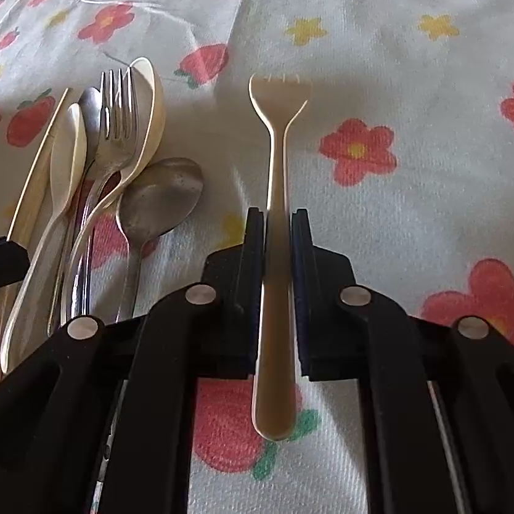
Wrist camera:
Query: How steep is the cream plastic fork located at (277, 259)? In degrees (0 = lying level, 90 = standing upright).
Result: 11 degrees
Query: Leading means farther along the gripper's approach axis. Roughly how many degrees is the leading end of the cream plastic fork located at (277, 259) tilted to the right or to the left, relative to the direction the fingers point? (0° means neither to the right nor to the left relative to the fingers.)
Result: 0 degrees
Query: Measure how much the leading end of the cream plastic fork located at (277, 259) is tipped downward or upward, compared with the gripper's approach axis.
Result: up by 27 degrees
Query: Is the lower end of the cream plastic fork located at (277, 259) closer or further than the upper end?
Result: closer
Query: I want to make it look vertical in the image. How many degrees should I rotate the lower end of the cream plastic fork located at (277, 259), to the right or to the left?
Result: 0 degrees
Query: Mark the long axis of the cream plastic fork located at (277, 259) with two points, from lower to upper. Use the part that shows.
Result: (277, 440) and (277, 75)
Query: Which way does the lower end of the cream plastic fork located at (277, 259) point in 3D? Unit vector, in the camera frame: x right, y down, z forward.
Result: (-0.03, 0.88, -0.48)
